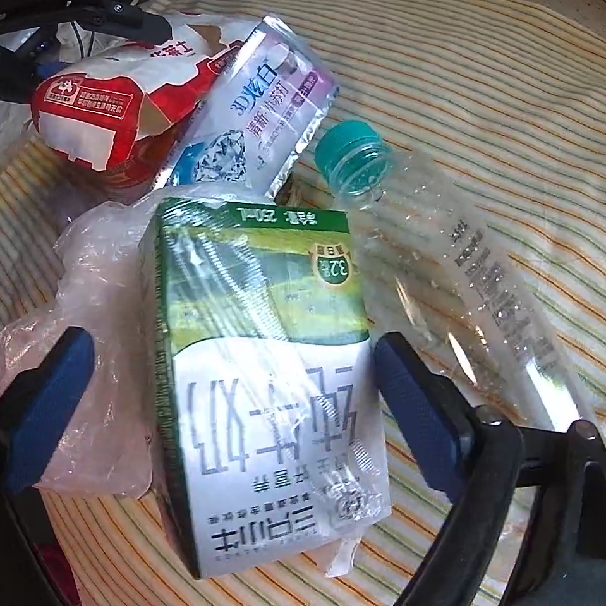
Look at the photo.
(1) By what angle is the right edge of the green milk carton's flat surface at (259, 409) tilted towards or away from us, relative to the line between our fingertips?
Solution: 16 deg away
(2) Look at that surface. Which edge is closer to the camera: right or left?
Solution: Left
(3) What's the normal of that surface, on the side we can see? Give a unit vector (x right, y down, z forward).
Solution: (0.44, -0.16, -0.88)
